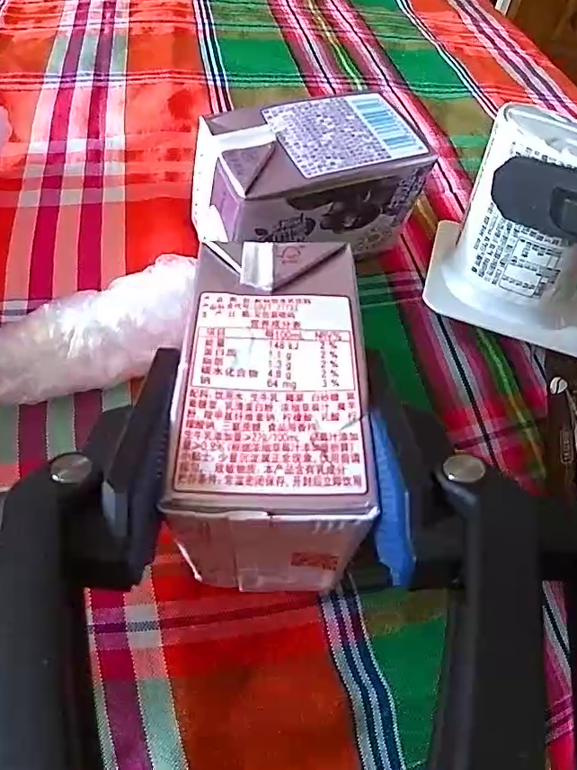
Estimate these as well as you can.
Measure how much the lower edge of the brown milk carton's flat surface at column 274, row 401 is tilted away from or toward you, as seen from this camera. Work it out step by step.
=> Normal (right, down, forward): [0.04, -0.53, -0.85]
Result: 31 deg toward me
